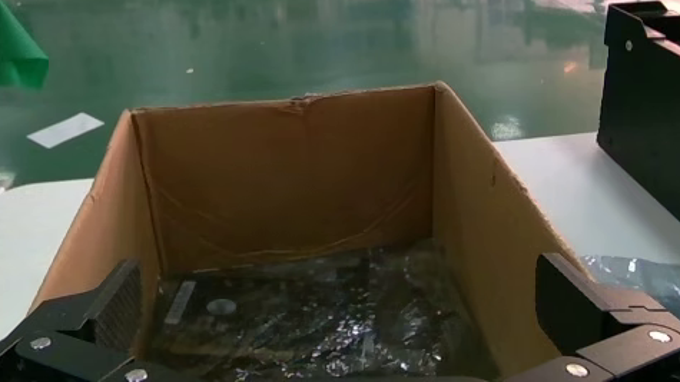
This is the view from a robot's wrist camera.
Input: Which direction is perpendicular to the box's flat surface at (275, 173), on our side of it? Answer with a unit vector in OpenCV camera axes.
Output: x=0.12, y=0.52, z=-0.85
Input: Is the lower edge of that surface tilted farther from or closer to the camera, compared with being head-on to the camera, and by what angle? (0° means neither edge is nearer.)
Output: Farther by 29°
